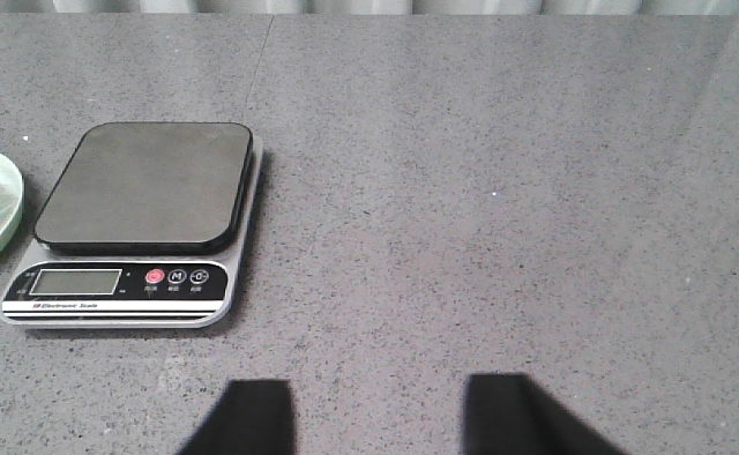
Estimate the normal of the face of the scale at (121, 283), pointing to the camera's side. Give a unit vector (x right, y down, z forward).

[0.00, -0.64, -0.77]

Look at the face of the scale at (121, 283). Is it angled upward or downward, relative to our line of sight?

upward

